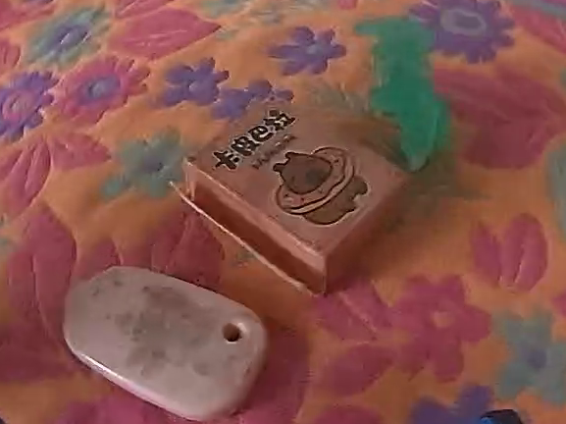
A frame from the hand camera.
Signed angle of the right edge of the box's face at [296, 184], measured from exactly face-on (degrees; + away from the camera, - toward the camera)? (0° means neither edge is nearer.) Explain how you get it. Normal (right, down, forward): x=-0.05, y=-0.62, z=-0.79
Result: -2
